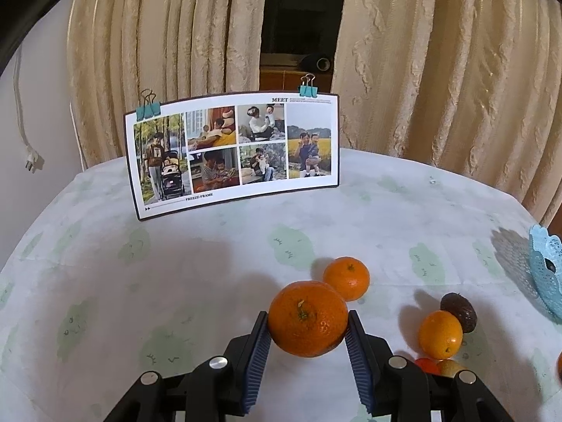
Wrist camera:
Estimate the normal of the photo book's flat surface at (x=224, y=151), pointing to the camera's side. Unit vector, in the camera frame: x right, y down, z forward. x=0.31, y=0.26, z=-0.91
